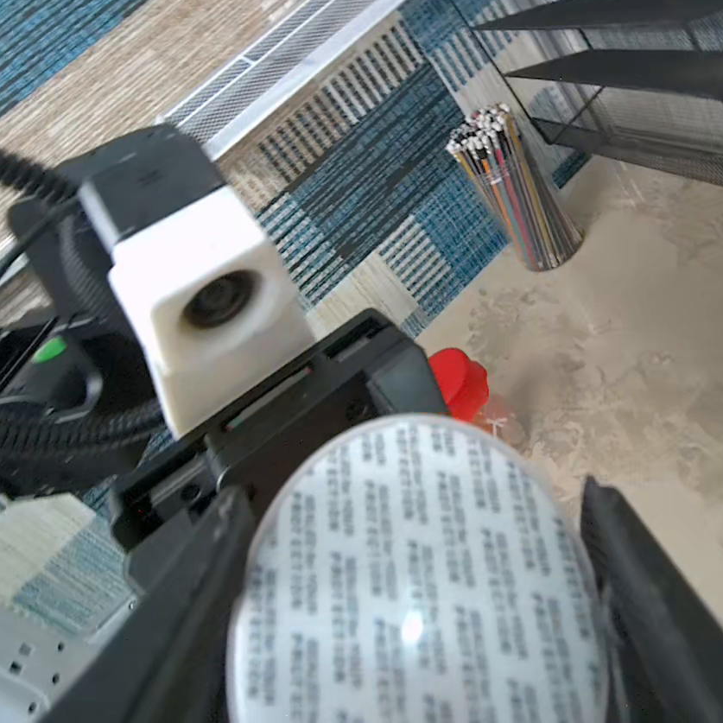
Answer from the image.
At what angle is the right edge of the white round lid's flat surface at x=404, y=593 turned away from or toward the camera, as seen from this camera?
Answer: 2° toward the camera.
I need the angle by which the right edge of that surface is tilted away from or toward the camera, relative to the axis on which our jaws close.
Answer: 1° toward the camera.
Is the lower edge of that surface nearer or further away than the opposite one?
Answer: Nearer.
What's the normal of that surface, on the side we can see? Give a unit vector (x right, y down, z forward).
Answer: (-0.09, -0.48, -0.87)
